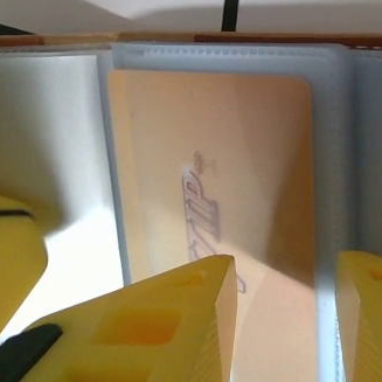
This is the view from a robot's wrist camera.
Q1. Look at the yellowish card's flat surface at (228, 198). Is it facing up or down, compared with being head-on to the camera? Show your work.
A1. Normal (right, down, forward): x=-0.60, y=0.37, z=-0.71
Result: Down

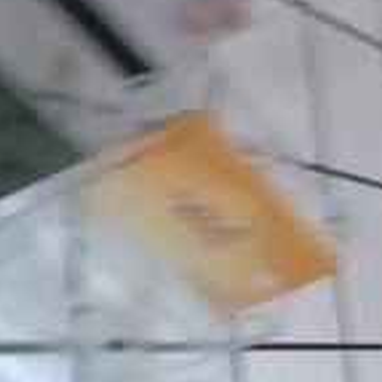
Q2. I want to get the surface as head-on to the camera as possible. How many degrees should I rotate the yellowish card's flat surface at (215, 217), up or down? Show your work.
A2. Normal (right, down, forward): x=0.00, y=0.67, z=-0.74
Result: Turn it up by 44 degrees

